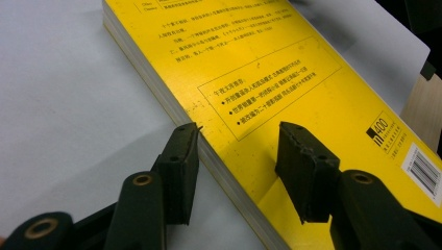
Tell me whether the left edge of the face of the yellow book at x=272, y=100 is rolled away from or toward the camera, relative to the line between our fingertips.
Toward

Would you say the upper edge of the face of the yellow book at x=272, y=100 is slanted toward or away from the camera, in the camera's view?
Away

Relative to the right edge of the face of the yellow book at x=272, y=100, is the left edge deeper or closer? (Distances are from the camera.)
Closer

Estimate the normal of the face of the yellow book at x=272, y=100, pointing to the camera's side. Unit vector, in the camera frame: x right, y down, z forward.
(0.33, -0.43, -0.84)

